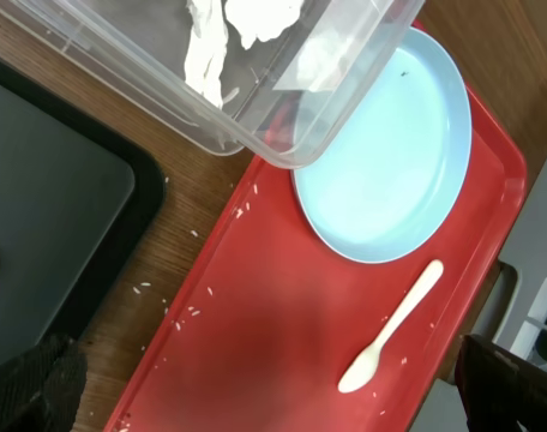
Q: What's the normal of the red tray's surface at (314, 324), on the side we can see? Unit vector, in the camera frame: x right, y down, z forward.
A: x=0.46, y=0.20, z=-0.86
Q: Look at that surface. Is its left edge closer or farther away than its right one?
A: closer
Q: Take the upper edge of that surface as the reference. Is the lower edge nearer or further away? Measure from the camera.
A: further away
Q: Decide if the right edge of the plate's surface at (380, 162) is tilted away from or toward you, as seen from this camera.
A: away from me
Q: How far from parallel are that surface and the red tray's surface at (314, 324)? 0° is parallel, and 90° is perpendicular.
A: 1°
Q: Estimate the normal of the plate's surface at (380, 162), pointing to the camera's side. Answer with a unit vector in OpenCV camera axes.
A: x=0.44, y=0.20, z=-0.87
